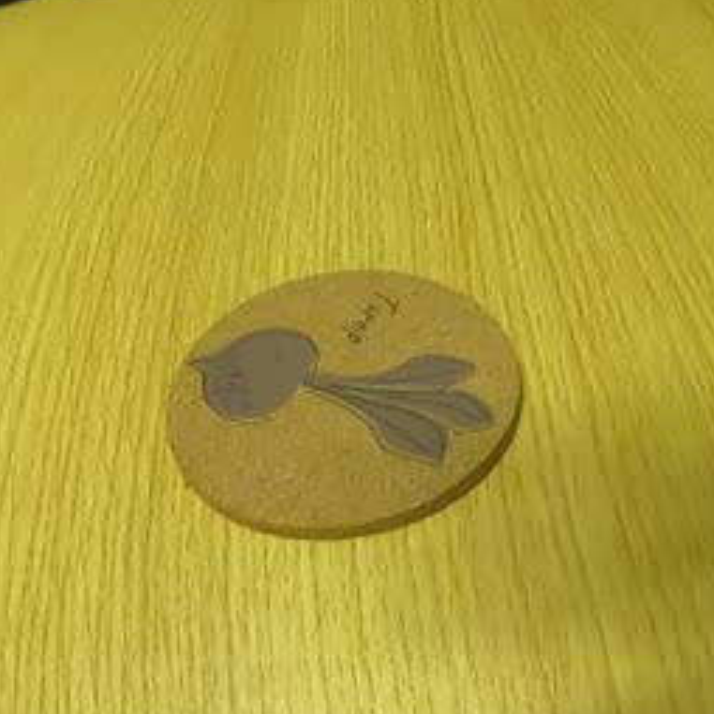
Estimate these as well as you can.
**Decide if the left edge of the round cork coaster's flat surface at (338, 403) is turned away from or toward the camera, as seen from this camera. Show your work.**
Normal (right, down, forward): x=-0.15, y=-0.68, z=-0.71
Result: Away

